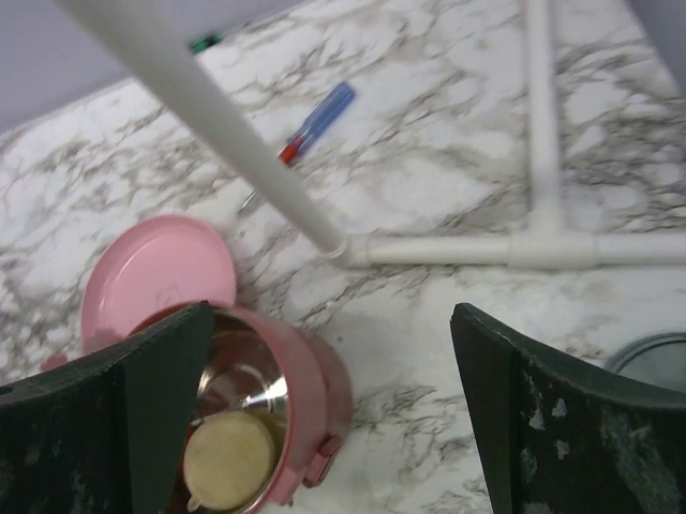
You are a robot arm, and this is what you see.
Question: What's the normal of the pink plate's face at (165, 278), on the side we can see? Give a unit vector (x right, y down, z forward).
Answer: x=-0.27, y=-0.23, z=-0.93

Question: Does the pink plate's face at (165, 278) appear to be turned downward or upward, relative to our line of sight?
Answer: Upward.

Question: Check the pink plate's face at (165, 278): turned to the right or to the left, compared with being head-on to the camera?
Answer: To the left.

